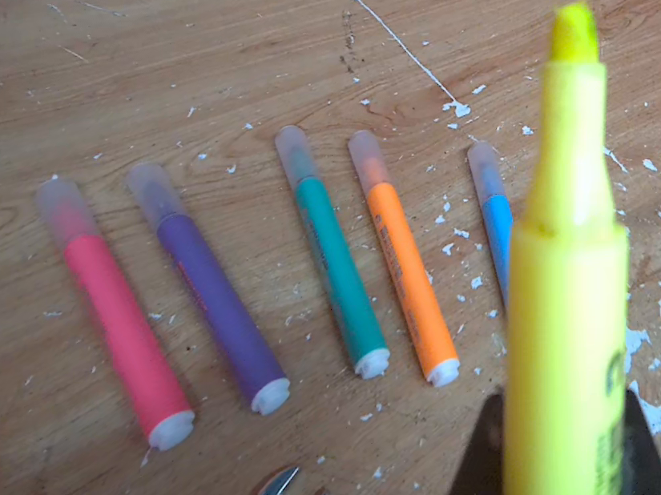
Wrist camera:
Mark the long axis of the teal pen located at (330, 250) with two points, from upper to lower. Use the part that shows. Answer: (285, 126) and (376, 376)
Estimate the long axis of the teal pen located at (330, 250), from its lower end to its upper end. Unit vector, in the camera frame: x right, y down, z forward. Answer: x=-0.33, y=-0.81, z=0.49
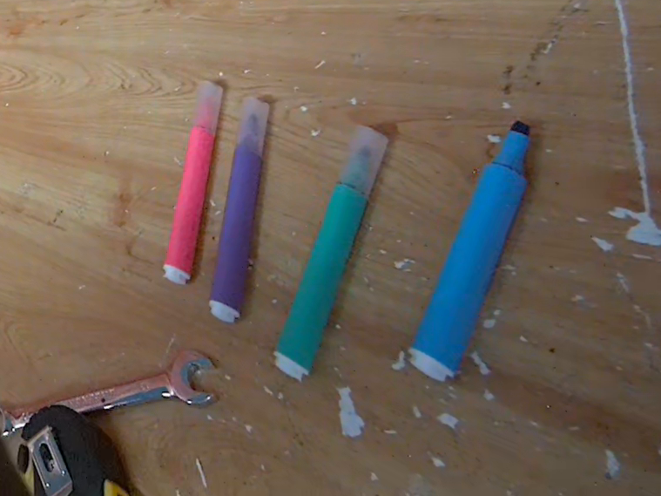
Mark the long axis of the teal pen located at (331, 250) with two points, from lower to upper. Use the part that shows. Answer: (288, 375) and (374, 129)
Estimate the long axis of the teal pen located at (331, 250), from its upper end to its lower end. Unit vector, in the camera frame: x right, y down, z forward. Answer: x=-0.38, y=0.90, z=-0.22
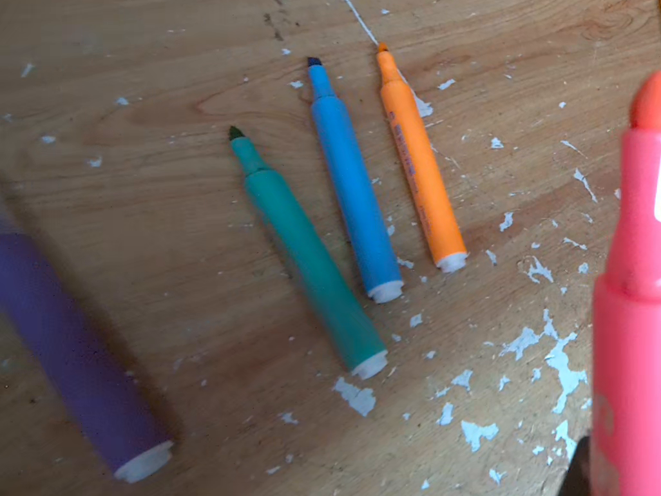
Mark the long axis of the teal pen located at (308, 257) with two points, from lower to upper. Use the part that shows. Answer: (376, 373) and (232, 126)
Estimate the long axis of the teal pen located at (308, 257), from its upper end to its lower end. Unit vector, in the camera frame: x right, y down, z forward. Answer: x=0.45, y=0.84, z=-0.30
